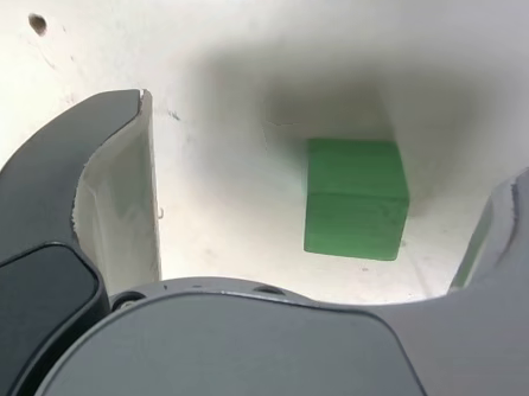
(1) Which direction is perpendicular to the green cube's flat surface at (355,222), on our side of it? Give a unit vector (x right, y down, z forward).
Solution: [-0.10, 0.60, -0.79]
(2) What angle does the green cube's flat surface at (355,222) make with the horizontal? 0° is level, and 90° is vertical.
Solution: 5 degrees
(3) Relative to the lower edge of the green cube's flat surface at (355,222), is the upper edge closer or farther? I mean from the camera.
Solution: closer
